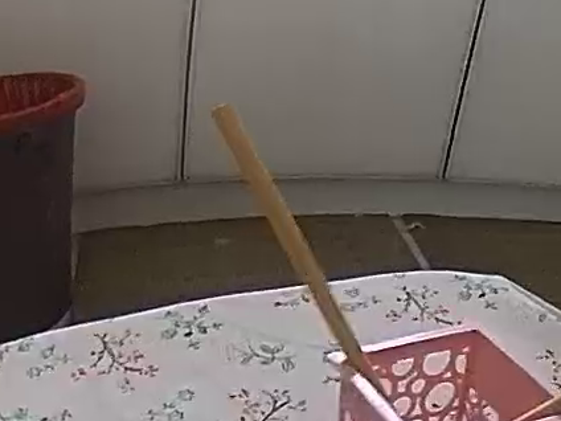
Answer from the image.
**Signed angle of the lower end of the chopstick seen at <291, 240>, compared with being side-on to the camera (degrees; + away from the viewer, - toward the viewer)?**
6

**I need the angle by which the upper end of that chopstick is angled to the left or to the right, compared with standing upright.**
34° to the left

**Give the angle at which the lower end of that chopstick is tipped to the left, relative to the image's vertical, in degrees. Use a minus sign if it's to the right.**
-29

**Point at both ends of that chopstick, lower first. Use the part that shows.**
<366, 376> and <218, 105>

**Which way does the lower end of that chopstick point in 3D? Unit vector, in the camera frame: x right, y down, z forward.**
[0.48, 0.88, 0.06]

